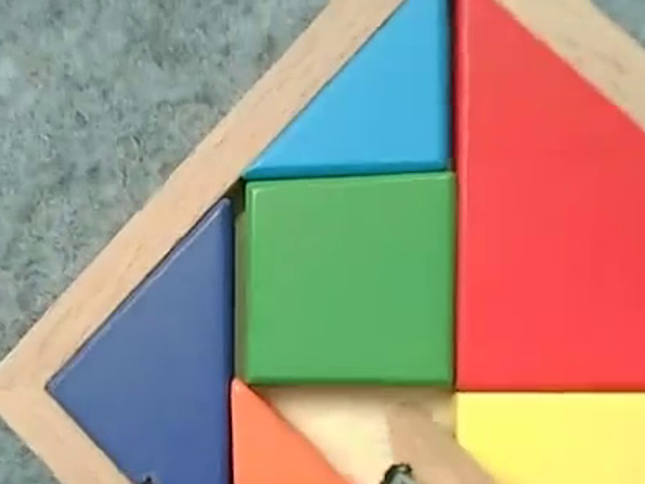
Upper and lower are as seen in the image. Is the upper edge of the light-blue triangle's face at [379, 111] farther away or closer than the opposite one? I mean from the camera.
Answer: farther away
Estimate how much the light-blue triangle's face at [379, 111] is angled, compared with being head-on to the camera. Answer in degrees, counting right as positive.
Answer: 0
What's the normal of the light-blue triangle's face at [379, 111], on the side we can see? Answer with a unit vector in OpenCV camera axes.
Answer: [-0.07, -0.21, -0.98]
